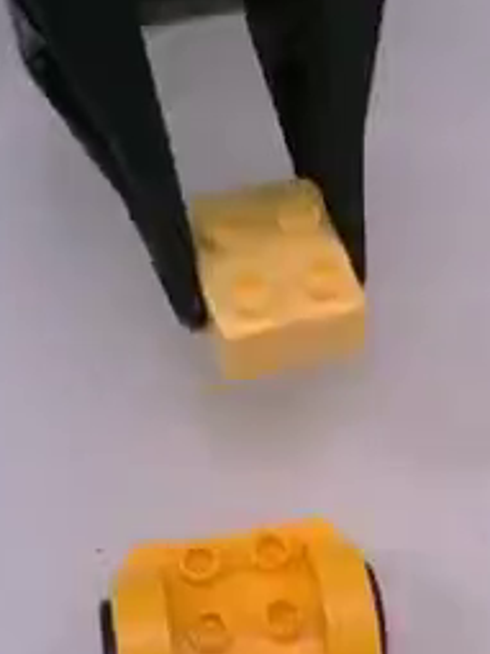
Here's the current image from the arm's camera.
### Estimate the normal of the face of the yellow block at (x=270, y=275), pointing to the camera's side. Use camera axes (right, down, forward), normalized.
x=0.00, y=-0.58, z=-0.81

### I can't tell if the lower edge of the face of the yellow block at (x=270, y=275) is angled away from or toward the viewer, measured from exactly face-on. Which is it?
Toward

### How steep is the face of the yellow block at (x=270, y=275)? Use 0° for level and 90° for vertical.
2°

